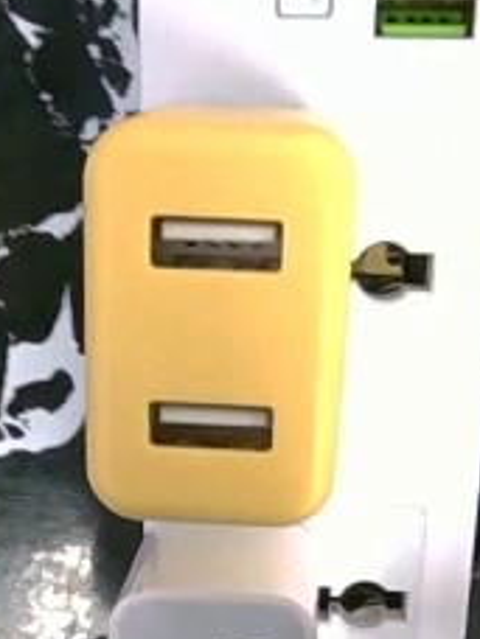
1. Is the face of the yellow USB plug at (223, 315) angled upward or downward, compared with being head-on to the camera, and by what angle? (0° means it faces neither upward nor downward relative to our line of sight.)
8° down.
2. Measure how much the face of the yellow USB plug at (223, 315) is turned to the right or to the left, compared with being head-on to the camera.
2° left.
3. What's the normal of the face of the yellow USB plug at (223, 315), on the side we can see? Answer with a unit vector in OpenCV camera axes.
(-0.02, 0.13, -0.99)
